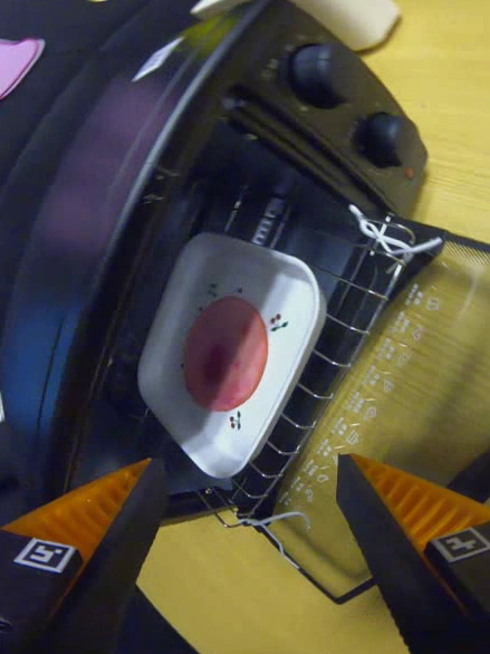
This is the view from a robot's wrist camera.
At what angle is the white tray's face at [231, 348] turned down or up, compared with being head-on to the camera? 6° up
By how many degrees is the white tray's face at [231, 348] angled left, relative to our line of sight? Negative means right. 40
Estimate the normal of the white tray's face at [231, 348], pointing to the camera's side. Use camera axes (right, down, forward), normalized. x=-0.62, y=-0.13, z=-0.77
